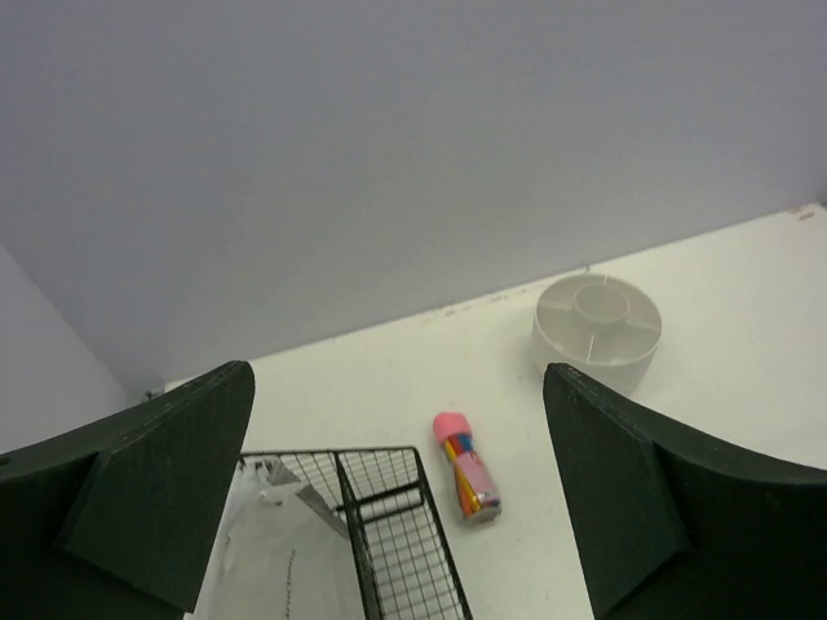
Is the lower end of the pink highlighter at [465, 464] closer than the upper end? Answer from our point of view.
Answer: Yes
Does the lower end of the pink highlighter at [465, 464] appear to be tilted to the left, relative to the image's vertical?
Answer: No
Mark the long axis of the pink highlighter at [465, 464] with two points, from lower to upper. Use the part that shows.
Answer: [488, 521] and [445, 411]
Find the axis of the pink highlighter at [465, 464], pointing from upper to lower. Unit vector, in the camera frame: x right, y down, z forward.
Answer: (0.26, 0.64, -0.73)
